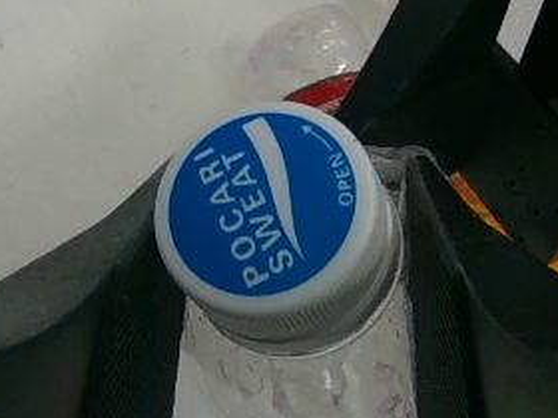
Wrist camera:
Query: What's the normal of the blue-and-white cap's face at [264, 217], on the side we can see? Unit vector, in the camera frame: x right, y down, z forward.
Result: [-0.18, -0.39, -0.90]
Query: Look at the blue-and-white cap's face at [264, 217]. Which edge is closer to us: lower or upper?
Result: lower
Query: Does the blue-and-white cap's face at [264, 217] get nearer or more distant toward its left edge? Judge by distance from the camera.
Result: more distant
